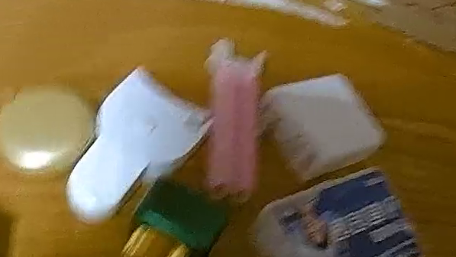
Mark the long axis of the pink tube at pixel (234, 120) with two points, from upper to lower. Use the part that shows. (234, 42) and (231, 198)
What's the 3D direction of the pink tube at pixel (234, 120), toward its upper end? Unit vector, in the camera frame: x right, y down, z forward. (0.04, -0.82, 0.57)
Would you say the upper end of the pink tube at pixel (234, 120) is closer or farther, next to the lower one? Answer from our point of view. Farther.
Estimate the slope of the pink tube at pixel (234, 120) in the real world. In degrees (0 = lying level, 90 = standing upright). 2°.
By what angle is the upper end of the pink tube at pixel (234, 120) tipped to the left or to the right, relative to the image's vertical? 1° right.
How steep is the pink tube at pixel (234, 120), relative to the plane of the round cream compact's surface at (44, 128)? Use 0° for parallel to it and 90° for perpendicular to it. 1°.
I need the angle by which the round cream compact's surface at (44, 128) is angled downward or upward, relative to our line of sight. 32° up.
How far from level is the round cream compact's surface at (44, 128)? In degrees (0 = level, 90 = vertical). 5°.
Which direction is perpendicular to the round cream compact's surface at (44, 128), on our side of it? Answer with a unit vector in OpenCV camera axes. (0.23, -0.53, -0.82)
